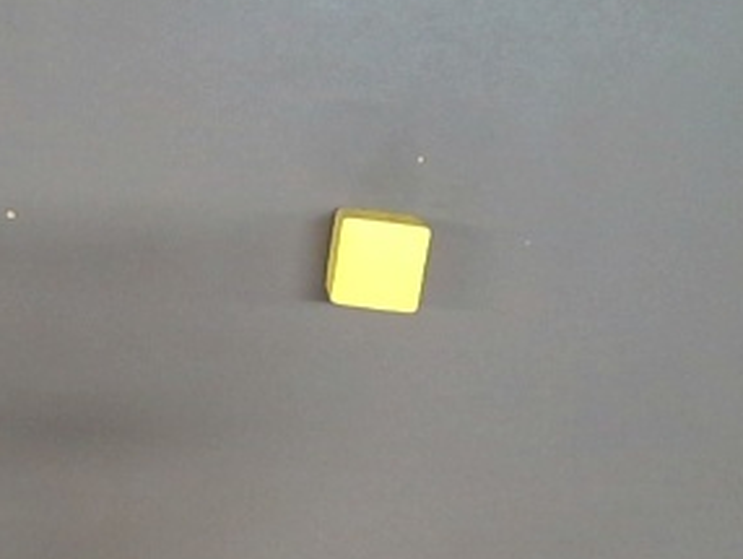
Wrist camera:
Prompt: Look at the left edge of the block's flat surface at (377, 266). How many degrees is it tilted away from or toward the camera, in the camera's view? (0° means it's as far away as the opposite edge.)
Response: Toward by 3°

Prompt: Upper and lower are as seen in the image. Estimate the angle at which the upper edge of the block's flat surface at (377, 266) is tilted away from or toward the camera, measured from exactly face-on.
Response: Toward by 8°

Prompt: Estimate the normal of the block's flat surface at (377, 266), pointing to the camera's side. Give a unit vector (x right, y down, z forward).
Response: x=0.05, y=0.15, z=-0.99

